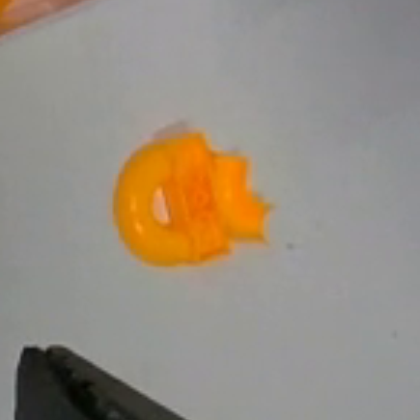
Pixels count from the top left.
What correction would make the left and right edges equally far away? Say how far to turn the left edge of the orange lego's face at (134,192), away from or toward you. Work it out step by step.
Normal (right, down, forward): [0.52, 0.03, -0.85]
Result: turn it away from me by 28 deg
